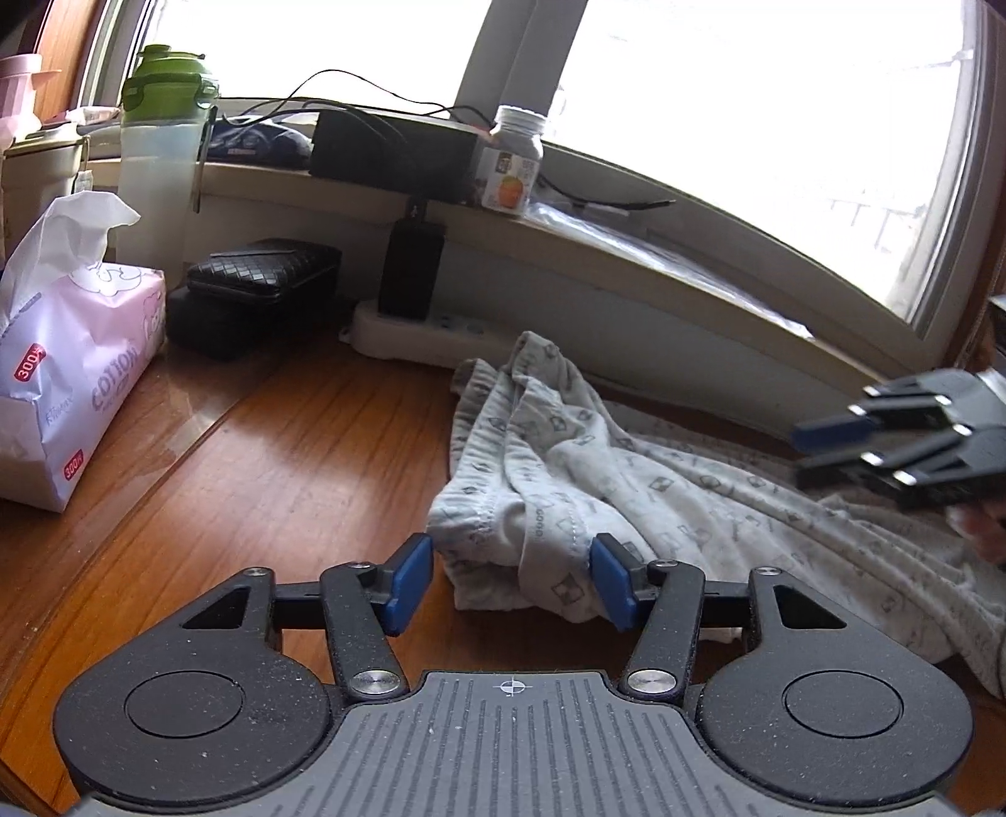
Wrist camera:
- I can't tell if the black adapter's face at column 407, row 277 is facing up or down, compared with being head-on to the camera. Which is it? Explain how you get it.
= Normal (right, down, forward): (0.03, 0.49, -0.87)
Result: Down
